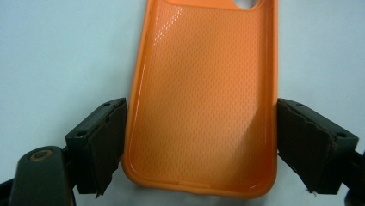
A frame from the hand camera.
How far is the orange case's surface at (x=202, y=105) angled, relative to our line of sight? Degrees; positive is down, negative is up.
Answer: -13
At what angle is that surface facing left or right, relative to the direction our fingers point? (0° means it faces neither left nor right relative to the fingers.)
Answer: 1 degree left.
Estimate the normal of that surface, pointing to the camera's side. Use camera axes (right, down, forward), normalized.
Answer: (-0.02, -0.23, -0.97)
